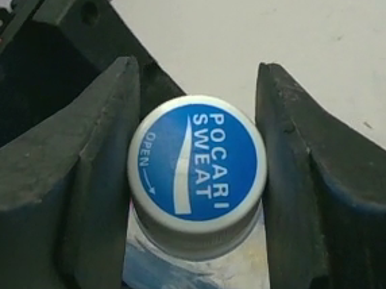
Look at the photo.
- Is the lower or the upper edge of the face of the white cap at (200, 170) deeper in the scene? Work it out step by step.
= Normal (right, down, forward): (0.04, -0.30, -0.95)
Result: upper
